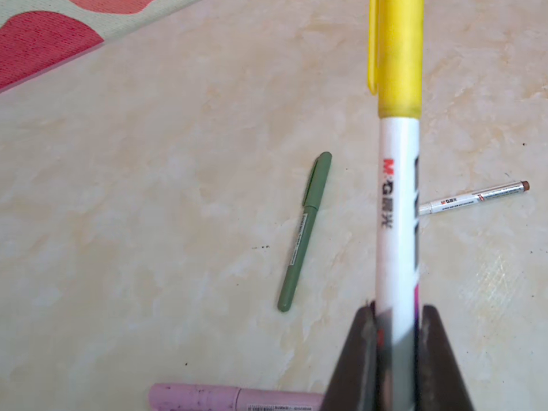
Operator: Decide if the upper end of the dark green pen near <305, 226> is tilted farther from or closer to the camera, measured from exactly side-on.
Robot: farther
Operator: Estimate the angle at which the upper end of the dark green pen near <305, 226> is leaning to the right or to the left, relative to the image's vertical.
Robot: 15 deg right
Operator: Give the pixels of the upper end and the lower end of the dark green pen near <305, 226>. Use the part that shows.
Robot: <325, 151> and <282, 311>
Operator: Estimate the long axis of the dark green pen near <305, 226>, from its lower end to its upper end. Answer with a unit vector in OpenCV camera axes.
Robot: x=0.28, y=-0.85, z=0.44
